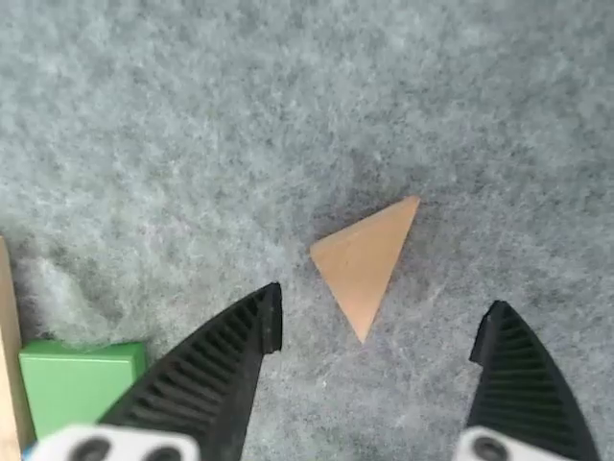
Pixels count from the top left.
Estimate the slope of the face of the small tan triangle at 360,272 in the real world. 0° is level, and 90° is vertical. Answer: 1°
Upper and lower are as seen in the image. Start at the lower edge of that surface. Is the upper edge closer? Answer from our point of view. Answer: yes
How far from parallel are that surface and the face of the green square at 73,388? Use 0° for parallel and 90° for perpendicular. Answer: 1°
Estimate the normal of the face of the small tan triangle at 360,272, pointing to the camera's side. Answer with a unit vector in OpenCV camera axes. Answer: (0.01, 0.31, -0.95)
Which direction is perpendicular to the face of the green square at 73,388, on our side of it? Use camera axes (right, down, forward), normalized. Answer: (0.02, 0.32, -0.95)
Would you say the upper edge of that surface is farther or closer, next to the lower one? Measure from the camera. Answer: closer
